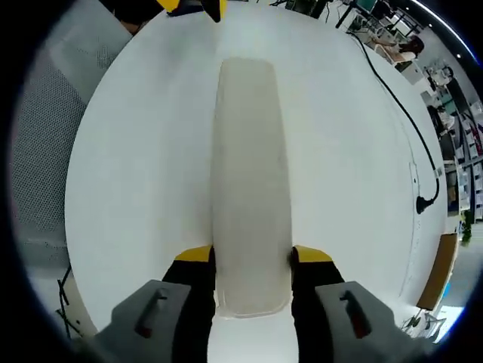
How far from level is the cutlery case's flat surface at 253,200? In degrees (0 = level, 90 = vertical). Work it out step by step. Normal (right, down, forward): (0.10, -0.25, -0.96)
Up: (0.11, -0.17, -0.98)
Result: 5°
